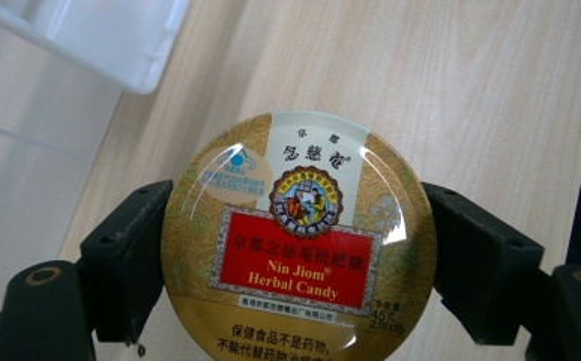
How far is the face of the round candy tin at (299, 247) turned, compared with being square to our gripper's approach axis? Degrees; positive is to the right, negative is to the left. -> -3
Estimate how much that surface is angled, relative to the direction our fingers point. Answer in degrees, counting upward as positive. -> 21
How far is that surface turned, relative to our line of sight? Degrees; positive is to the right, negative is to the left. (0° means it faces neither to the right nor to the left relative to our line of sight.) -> 4
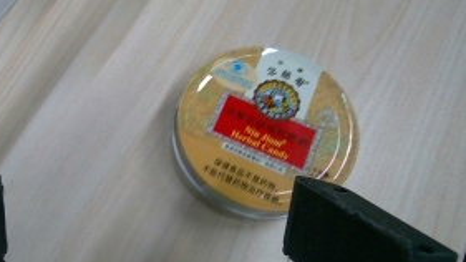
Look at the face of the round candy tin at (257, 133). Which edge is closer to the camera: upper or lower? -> the lower edge
